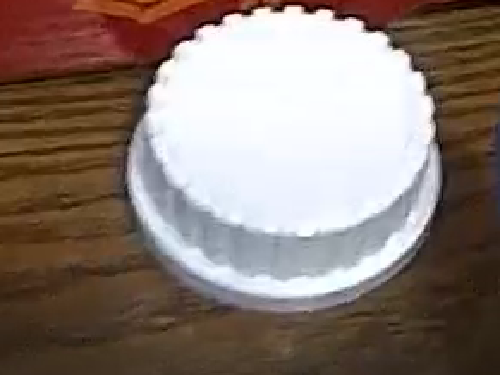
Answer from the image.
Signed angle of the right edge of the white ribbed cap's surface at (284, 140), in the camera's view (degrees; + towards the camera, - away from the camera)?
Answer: -6
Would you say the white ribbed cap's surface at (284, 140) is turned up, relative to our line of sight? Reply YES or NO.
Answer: YES
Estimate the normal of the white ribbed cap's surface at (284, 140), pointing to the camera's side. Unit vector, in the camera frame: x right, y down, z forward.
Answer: [0.07, -0.53, -0.84]
